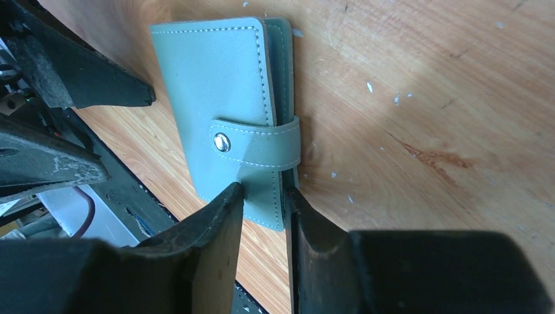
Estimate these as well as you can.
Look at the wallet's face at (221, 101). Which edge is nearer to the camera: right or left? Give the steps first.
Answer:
Normal (right, down, forward): (-0.58, 0.43, -0.69)
Result: the right edge
